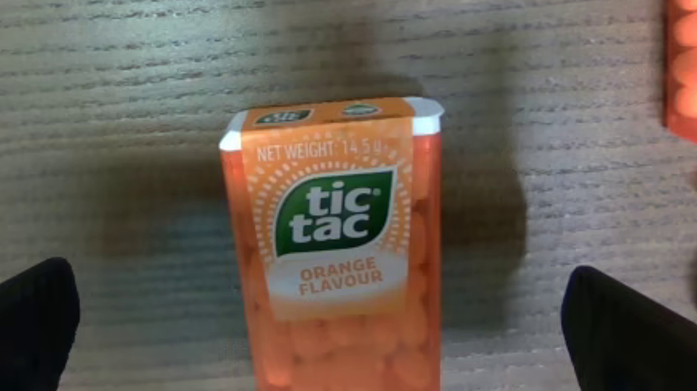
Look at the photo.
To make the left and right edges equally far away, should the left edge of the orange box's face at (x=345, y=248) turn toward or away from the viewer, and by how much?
turn it away from the viewer by 5 deg
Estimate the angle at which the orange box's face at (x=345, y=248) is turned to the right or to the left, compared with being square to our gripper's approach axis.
right by 5 deg
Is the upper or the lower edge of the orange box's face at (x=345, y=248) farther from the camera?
lower
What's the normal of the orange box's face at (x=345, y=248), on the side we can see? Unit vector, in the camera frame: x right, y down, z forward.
[0.09, 0.41, -0.91]
